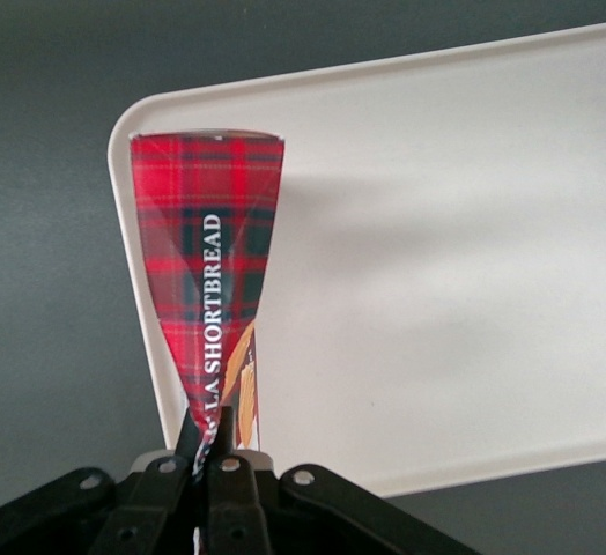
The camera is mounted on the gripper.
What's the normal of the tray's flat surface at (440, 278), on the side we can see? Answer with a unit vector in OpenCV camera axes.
x=0.17, y=0.14, z=-0.98
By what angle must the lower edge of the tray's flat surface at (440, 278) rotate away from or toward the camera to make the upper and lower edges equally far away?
Turn it toward the camera by 9 degrees.
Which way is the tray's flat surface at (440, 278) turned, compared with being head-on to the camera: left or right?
Right.
